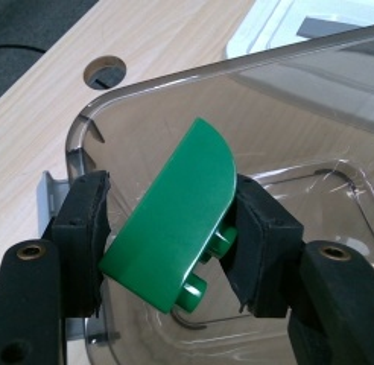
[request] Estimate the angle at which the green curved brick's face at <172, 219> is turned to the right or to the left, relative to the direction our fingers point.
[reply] 0 deg
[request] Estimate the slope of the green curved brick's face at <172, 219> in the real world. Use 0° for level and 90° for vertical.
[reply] 10 deg
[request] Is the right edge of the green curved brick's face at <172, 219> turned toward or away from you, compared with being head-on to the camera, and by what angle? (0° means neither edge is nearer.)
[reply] 7 deg away
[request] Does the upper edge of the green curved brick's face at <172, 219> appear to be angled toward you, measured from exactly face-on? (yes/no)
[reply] no
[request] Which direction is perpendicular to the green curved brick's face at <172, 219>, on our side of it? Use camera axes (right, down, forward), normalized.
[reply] x=0.15, y=-0.35, z=-0.92
